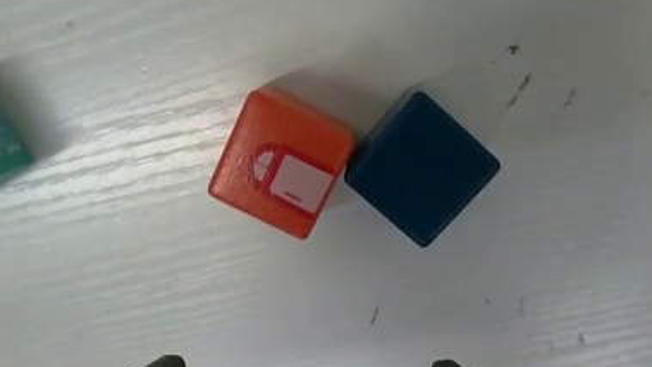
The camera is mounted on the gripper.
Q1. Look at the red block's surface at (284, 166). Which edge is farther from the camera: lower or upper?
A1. lower

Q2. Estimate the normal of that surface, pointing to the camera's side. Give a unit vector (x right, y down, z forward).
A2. x=-0.05, y=0.17, z=-0.98

